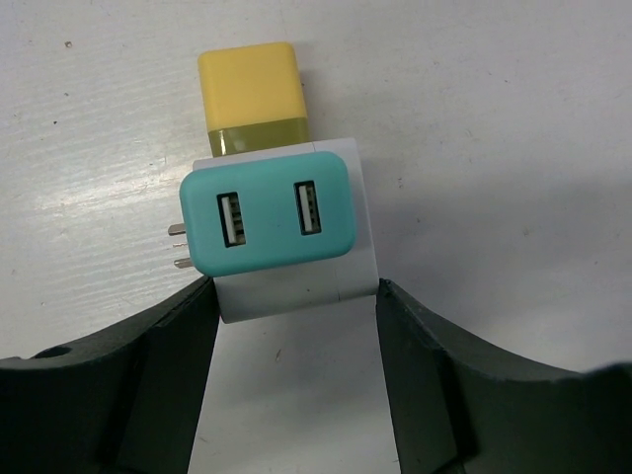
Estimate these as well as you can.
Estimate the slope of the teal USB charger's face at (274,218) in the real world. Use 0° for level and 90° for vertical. 3 degrees.
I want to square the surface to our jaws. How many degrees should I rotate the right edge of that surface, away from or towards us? Turn it 7 degrees towards us.
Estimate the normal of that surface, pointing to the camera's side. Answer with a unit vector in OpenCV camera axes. x=0.12, y=0.04, z=-0.99
